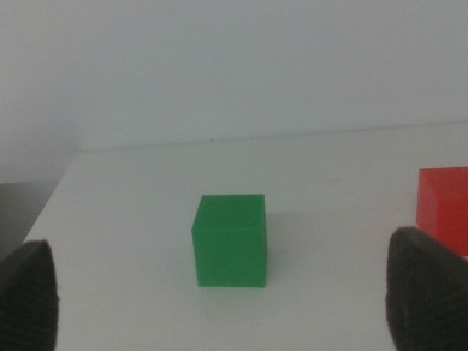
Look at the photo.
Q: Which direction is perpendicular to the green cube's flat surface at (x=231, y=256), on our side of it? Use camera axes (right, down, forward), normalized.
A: x=-0.07, y=0.53, z=-0.85
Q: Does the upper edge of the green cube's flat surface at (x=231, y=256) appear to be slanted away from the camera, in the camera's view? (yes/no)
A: no
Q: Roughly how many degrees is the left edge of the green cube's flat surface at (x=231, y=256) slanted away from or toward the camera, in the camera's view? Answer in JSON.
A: {"direction": "away", "degrees": 6}
